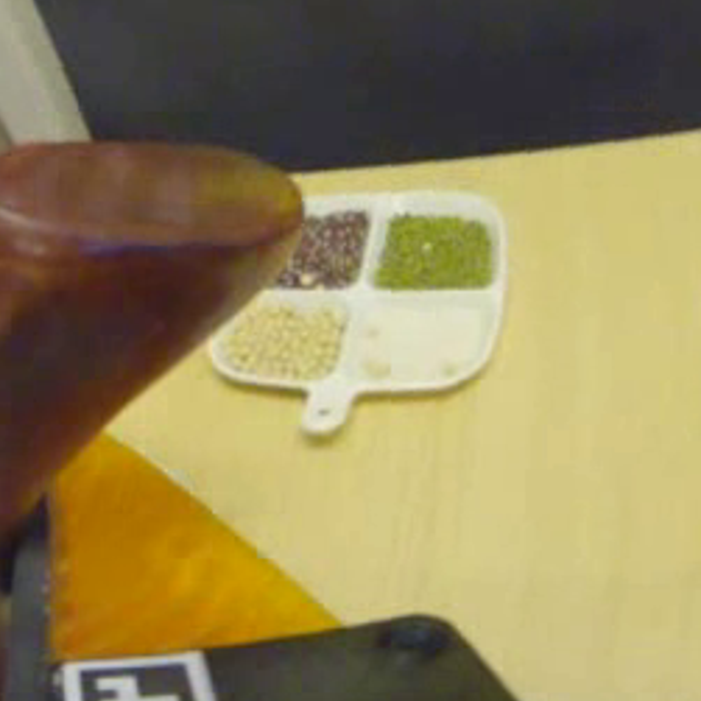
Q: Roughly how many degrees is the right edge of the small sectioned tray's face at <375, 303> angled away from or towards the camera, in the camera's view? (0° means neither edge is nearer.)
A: Towards by 8 degrees.
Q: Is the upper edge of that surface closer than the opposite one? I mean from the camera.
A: No.
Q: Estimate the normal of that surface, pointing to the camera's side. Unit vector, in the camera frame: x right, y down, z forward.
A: [-0.11, -0.61, -0.78]
